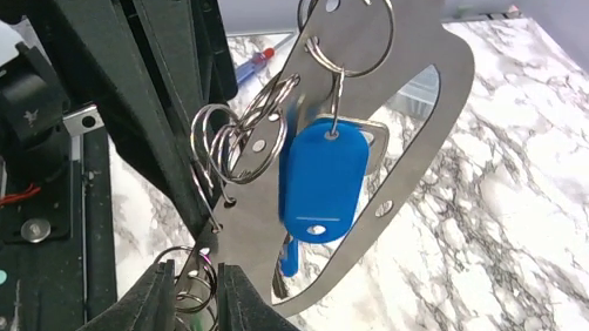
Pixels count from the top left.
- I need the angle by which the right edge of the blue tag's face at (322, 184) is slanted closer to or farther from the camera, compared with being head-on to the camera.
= 3 degrees farther
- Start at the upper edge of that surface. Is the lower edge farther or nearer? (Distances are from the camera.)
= farther
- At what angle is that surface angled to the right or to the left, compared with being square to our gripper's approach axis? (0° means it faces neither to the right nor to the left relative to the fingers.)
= 9 degrees left
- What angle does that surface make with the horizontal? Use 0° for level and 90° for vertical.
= 63 degrees
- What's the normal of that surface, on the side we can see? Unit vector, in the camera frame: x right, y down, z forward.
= x=0.00, y=0.36, z=-0.93
